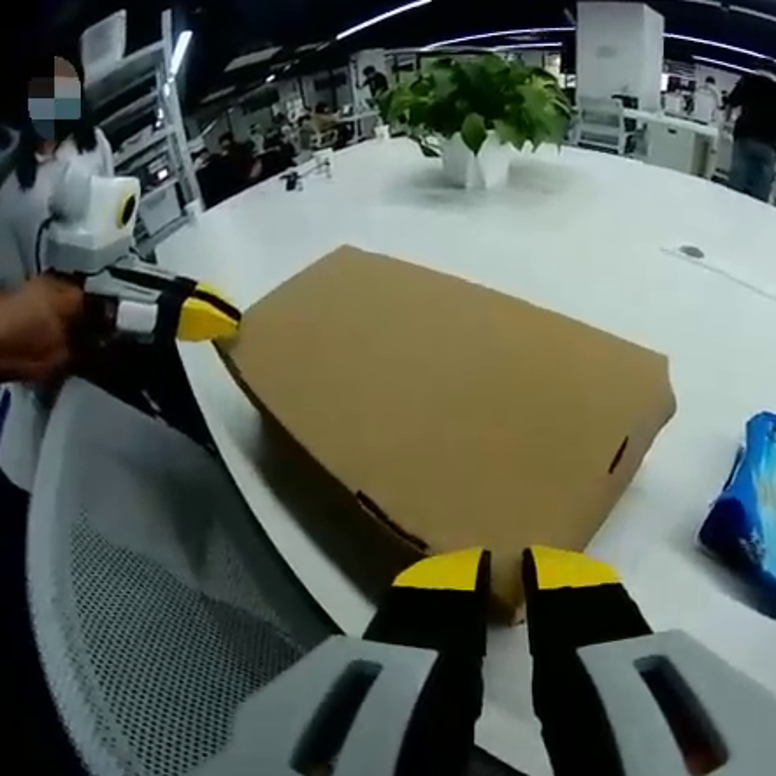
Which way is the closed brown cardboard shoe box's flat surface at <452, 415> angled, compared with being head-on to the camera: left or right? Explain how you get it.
Normal (right, down, forward): x=-0.27, y=-0.67, z=-0.69
Result: left

